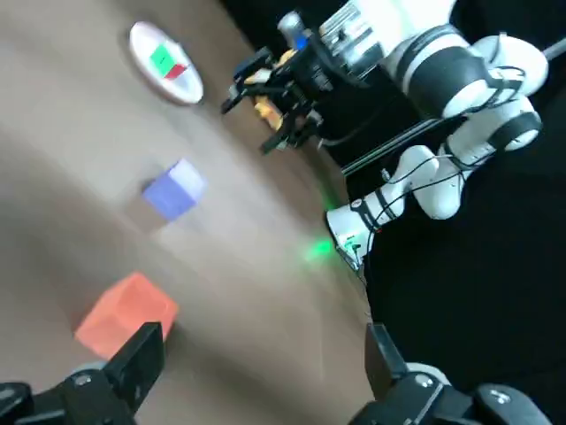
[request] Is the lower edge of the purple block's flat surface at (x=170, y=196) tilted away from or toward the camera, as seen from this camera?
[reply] away
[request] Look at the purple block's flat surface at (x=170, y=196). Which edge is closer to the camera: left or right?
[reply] right
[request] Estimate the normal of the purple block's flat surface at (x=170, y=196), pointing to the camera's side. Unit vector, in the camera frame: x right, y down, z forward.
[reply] [-0.13, 0.56, -0.82]
